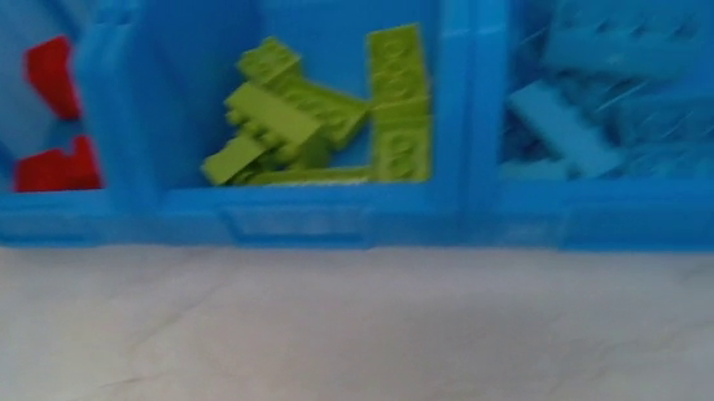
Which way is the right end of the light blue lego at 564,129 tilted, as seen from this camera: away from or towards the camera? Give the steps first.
Ends: right 612,173; left 518,86
Axis, left to right (right, down, forward): [0.49, 0.67, -0.56]
Result: towards
